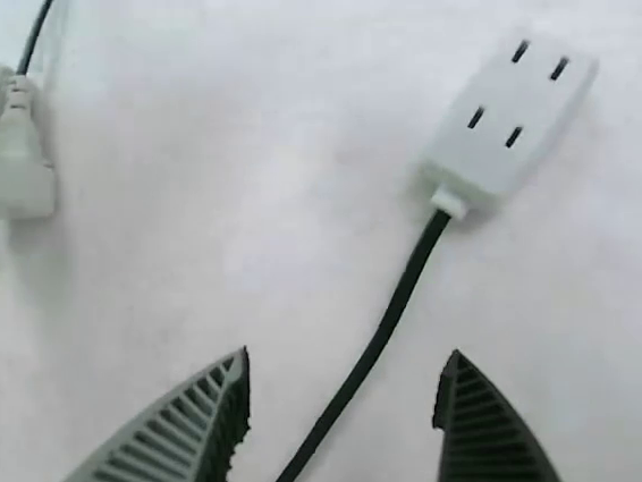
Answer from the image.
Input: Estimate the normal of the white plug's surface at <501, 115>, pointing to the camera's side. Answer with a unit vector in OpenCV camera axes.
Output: (-0.15, -0.11, -0.98)
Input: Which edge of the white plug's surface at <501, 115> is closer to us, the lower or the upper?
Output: lower
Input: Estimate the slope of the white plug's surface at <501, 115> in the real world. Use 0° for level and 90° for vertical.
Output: 0 deg
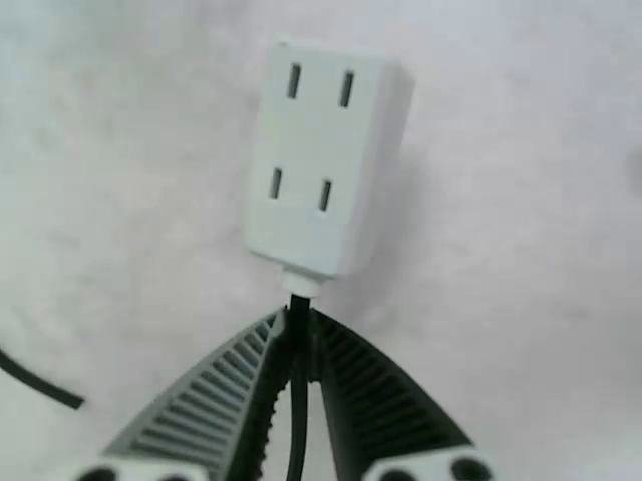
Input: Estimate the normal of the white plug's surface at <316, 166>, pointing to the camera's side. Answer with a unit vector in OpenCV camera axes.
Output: (-0.30, 0.24, -0.92)
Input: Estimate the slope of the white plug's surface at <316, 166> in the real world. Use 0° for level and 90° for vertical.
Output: 13 deg
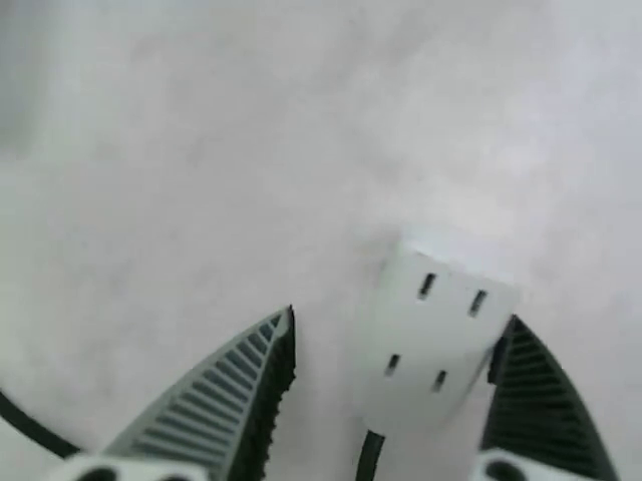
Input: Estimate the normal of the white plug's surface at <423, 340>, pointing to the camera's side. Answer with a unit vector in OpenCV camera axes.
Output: (-0.07, 0.34, -0.94)
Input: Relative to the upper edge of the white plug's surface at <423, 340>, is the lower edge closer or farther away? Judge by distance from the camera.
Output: farther away
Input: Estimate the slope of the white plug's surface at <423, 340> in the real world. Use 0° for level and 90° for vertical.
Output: 1 deg
